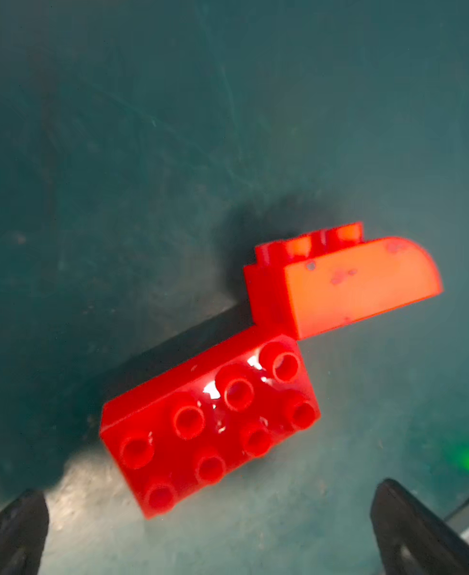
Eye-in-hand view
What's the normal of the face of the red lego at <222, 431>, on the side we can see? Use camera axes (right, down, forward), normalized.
x=0.26, y=0.04, z=-0.96

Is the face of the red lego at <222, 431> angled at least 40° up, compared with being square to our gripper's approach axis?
No.

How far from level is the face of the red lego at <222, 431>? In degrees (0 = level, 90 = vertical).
6°.

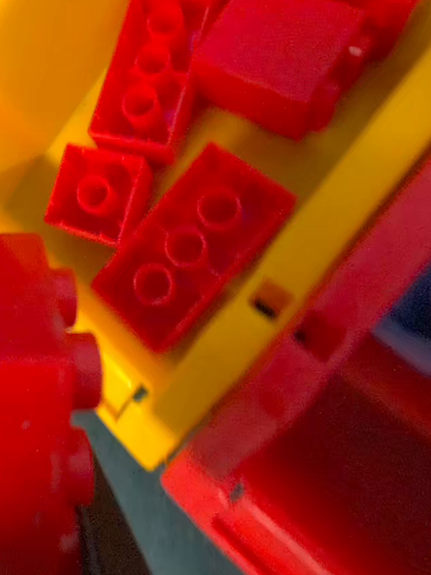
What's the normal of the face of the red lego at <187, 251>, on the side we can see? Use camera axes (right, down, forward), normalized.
x=0.03, y=-0.08, z=-1.00

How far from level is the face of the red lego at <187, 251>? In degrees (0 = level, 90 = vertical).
4°.

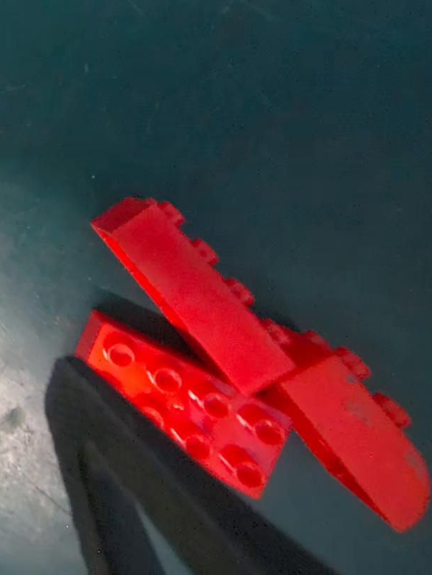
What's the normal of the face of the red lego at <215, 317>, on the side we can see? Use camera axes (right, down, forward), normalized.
x=0.37, y=0.17, z=-0.91

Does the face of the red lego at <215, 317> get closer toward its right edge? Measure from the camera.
No.

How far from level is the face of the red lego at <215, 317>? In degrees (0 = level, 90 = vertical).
1°.

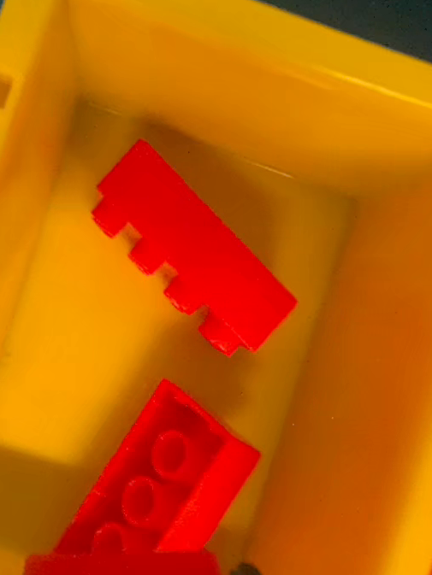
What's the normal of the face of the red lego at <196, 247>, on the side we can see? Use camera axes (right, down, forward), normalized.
x=0.11, y=0.08, z=-0.99

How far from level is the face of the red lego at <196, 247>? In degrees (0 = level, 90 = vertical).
4°.

